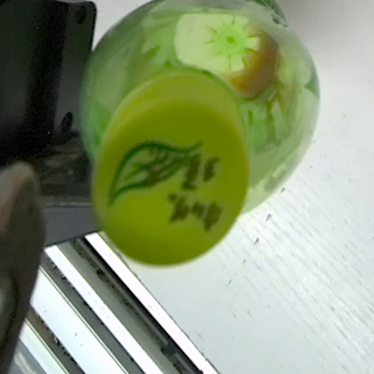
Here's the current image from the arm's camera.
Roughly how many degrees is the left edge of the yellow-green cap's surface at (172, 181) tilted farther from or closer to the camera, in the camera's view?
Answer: 4° farther from the camera
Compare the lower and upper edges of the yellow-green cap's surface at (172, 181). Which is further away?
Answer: The lower edge
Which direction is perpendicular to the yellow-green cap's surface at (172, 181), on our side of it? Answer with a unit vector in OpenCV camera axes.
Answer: (-0.03, 0.42, -0.91)
